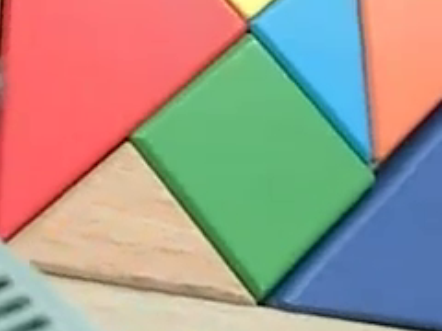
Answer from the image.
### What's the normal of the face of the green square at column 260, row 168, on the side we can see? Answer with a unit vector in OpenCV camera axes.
(0.55, -0.19, -0.81)

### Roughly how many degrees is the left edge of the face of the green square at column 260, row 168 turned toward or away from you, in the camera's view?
36° toward

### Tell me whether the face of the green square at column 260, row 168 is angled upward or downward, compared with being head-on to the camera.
up

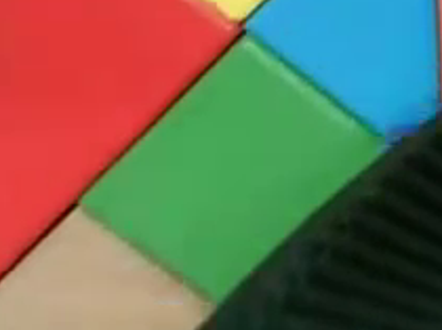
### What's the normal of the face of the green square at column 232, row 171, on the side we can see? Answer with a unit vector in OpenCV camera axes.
(-0.27, 0.49, -0.83)

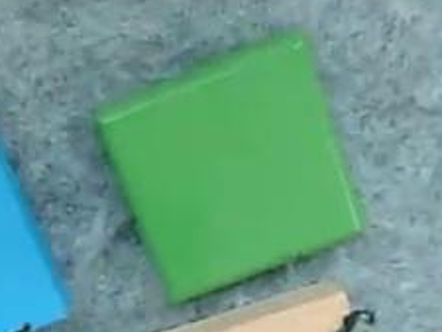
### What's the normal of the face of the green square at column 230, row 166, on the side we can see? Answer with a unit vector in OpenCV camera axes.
(0.13, 0.18, -0.97)

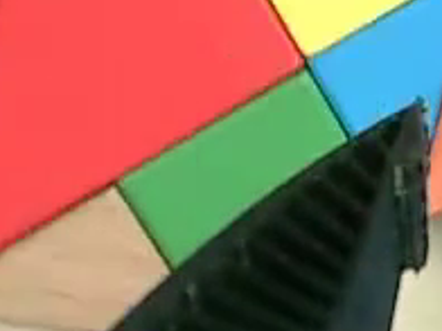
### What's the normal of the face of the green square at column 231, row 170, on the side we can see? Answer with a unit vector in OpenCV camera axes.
(0.02, 0.30, -0.95)

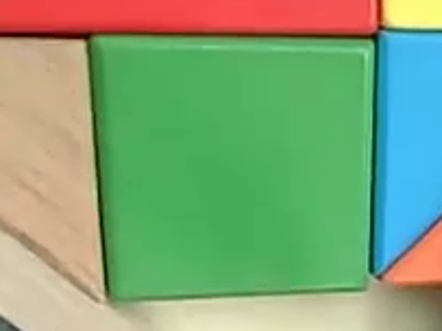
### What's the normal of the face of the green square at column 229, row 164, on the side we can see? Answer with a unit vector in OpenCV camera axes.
(0.06, 0.24, -0.97)

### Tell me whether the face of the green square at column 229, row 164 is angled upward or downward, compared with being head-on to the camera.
down

